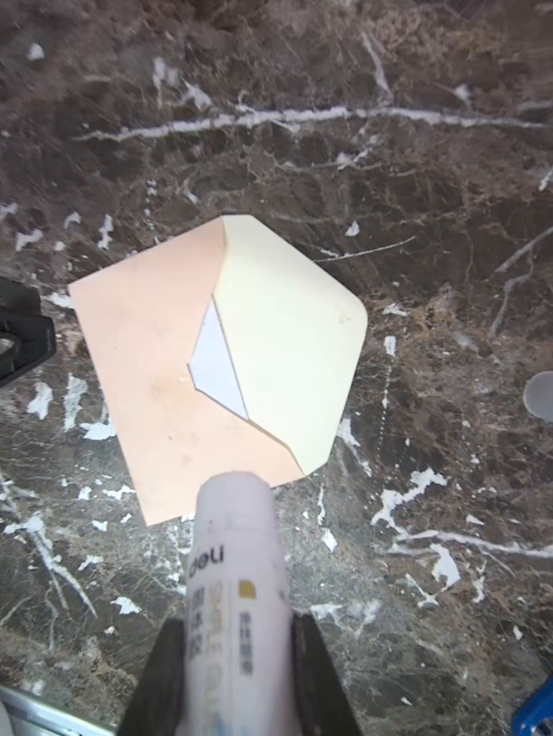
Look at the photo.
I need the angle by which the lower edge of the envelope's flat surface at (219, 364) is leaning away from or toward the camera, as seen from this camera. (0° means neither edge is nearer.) away by 6 degrees
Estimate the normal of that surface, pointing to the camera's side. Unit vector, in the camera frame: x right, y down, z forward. (-0.05, 0.12, -0.99)
